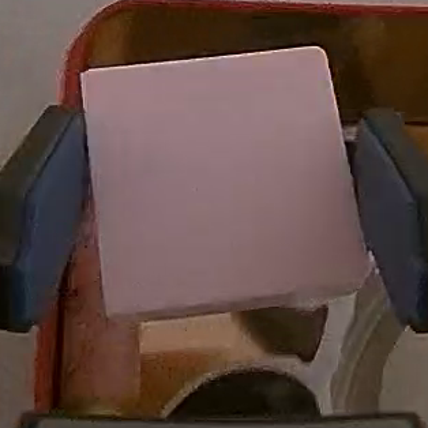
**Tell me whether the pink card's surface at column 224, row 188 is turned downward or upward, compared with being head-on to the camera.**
upward

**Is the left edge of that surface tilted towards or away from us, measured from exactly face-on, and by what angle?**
3 degrees away from us

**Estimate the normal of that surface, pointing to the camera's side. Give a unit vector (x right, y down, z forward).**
[-0.05, -0.27, -0.96]

